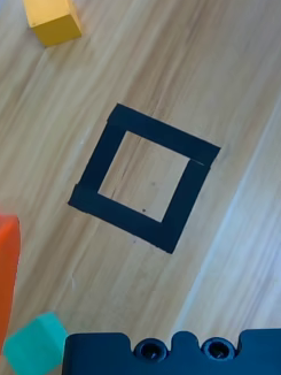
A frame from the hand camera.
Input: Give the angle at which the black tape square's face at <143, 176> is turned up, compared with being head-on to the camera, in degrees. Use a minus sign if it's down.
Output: 11
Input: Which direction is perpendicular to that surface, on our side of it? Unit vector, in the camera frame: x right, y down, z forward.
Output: (-0.11, -0.17, -0.98)
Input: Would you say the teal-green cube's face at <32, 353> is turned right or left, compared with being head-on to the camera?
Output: Left.
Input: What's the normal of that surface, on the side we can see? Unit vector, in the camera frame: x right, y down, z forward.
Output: (-0.10, -0.20, -0.98)
